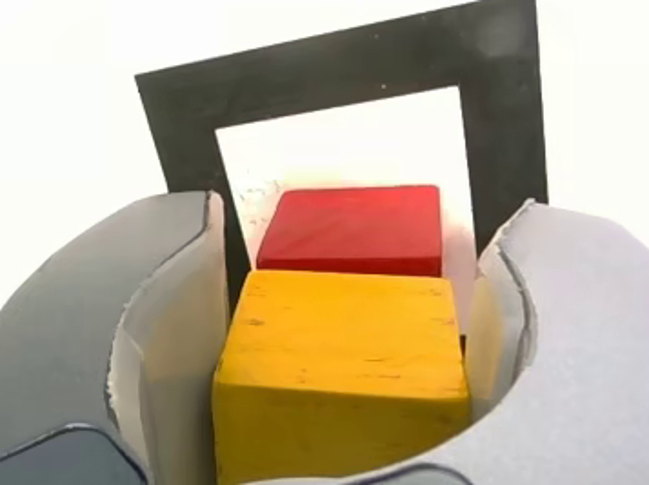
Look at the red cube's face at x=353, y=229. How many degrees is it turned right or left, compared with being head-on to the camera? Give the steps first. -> Normal (right, down, forward): [-0.07, -0.87, -0.49]
Result: Left by 6 degrees.
